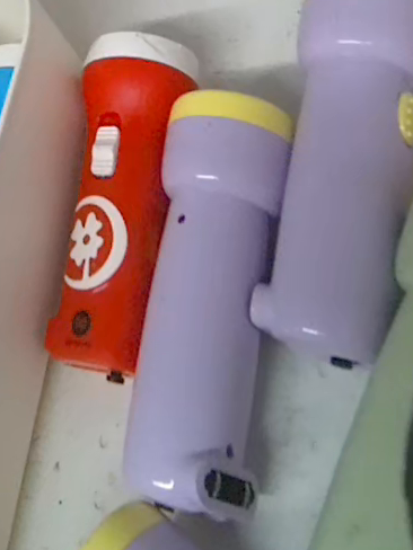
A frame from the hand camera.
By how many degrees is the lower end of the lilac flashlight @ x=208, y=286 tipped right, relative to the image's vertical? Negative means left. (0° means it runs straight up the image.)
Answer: -7
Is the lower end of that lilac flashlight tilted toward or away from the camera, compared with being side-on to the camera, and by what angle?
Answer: 10° toward
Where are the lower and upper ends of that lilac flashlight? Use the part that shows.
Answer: x=179, y=510 and x=233, y=92
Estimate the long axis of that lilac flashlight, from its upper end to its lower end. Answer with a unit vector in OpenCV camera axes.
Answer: [-0.18, 0.97, -0.17]
